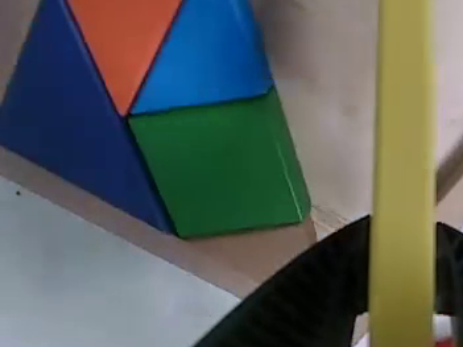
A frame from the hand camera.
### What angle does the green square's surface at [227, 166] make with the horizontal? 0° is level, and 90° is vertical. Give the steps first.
Normal (right, down, forward): [-0.31, 0.49, -0.82]
Up: [-0.30, 0.48, -0.82]
Result: 1°.

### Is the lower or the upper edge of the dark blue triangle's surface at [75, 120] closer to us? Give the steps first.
Normal (right, down, forward): [-0.32, 0.48, -0.82]
Result: Upper.

